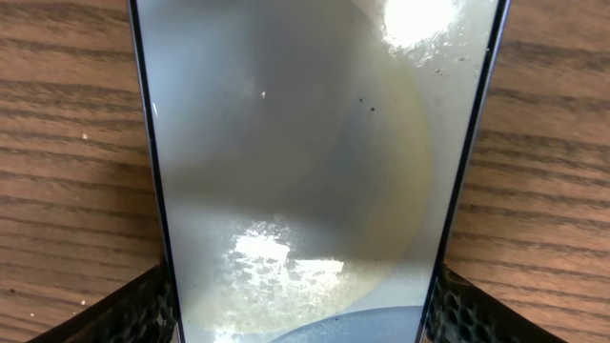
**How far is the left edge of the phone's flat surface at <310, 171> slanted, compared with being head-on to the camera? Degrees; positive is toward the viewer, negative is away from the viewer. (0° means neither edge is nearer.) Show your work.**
Normal (right, down, forward): (-0.02, 0.35, -0.94)
Result: 0

